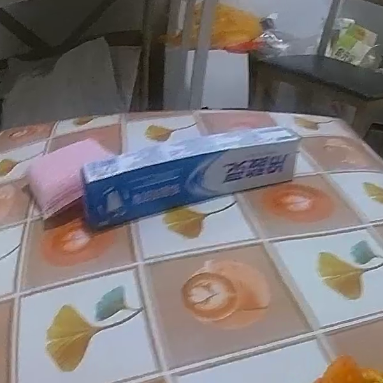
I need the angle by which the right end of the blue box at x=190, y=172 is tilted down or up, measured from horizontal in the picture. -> 13 deg up
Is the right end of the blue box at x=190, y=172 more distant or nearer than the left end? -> more distant
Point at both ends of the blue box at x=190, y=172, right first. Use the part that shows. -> x=301, y=152 and x=82, y=203
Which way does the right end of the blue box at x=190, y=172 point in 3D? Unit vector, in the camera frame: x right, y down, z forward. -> [0.92, -0.21, 0.33]
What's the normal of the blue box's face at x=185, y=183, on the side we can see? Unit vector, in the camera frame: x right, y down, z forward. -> [0.38, 0.41, -0.83]
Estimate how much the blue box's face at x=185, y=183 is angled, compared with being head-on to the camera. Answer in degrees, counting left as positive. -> -24
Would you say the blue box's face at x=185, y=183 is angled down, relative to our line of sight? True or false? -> true
